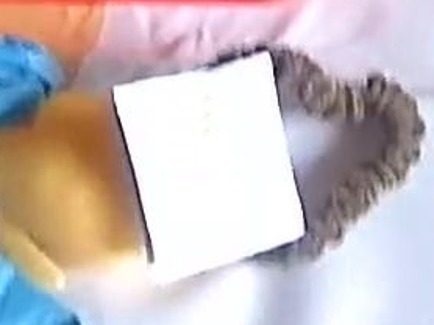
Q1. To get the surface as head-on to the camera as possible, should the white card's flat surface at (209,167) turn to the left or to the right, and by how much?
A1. turn it 34° to the left

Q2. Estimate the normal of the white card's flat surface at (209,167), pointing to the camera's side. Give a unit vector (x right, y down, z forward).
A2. x=0.56, y=-0.07, z=-0.83

